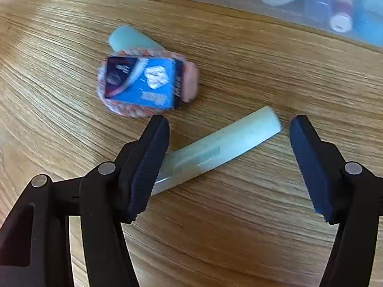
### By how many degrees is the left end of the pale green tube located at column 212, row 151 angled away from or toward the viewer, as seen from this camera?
away by 3°

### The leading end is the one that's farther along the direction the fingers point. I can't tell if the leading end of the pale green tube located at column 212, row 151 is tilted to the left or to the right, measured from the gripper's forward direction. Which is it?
right

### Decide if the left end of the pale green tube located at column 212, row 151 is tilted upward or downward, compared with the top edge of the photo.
down

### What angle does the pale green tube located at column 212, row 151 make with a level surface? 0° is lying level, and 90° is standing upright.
1°

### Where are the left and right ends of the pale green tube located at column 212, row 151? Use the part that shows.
column 146, row 183 and column 276, row 115

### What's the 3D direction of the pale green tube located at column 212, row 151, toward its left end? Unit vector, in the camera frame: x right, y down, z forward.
(-0.88, 0.47, 0.10)

